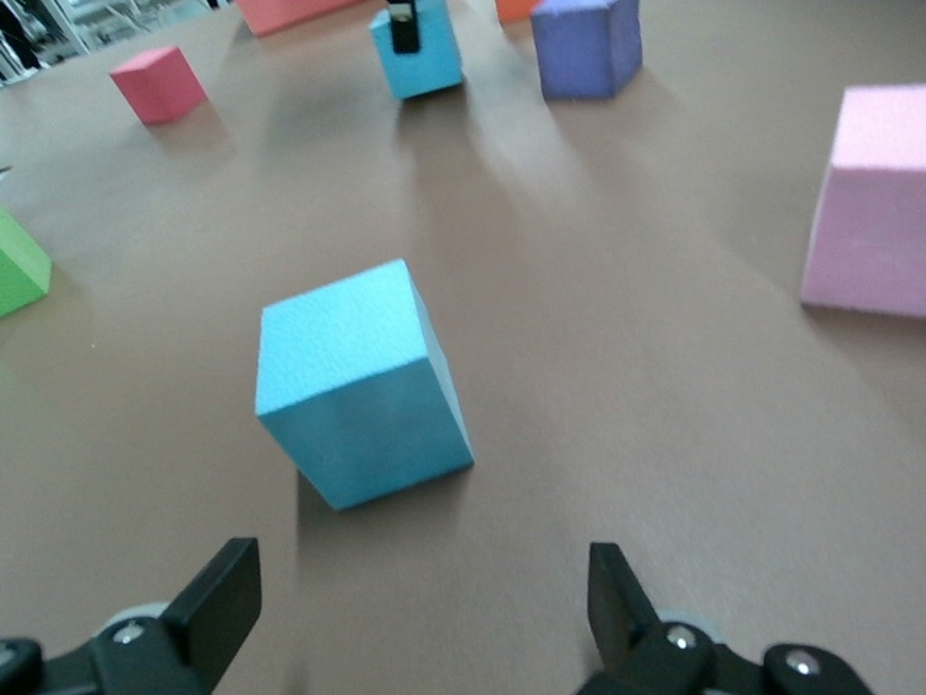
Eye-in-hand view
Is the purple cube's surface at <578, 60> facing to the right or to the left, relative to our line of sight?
to the left
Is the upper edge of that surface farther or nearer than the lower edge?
nearer
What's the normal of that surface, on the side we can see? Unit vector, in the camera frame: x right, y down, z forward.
(-0.49, 0.75, -0.46)
